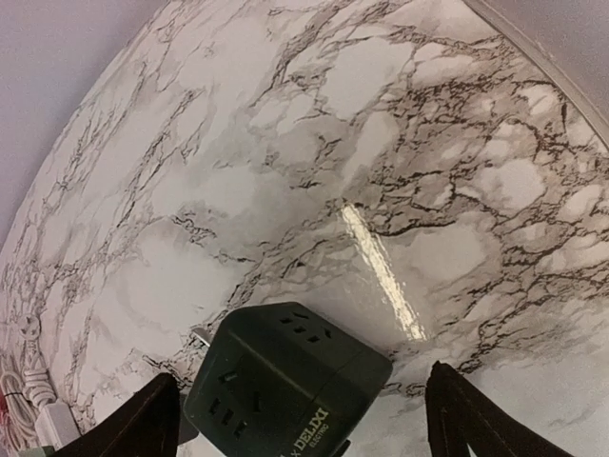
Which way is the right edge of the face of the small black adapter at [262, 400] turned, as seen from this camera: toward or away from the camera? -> toward the camera
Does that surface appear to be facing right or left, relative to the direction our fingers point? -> left
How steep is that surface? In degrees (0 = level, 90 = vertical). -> 0 degrees
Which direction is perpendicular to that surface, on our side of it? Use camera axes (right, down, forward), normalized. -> (-0.45, -0.14, -0.88)
